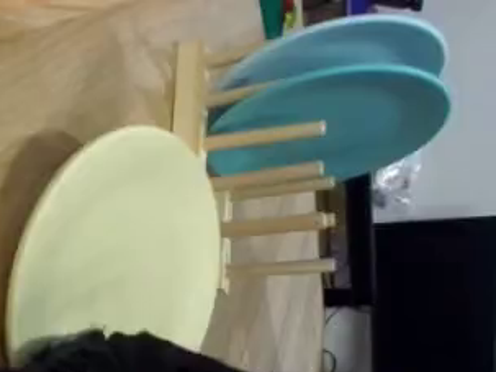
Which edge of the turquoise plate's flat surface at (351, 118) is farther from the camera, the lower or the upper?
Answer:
Lower.
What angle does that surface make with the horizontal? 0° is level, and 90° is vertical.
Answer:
86°.
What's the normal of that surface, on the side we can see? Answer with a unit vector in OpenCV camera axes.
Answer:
[0.06, 0.86, -0.50]
